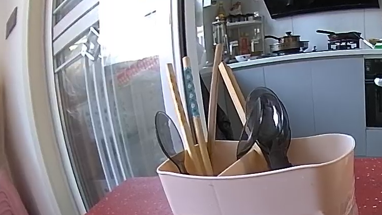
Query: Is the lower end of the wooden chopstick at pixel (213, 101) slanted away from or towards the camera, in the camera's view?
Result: Towards.
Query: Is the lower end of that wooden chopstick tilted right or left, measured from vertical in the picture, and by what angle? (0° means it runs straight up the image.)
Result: 4 degrees left.
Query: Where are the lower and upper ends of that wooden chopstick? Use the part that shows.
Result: (210, 160) and (219, 43)
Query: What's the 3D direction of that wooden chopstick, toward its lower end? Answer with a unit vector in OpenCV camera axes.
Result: x=-0.04, y=0.95, z=-0.31
